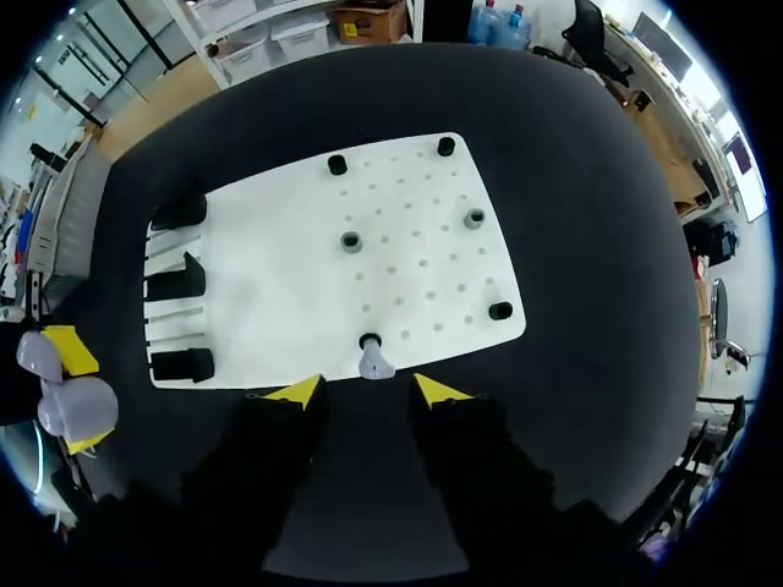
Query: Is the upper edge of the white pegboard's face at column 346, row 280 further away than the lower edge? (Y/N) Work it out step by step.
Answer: Normal (right, down, forward): x=0.01, y=-0.13, z=-0.99
Result: Y
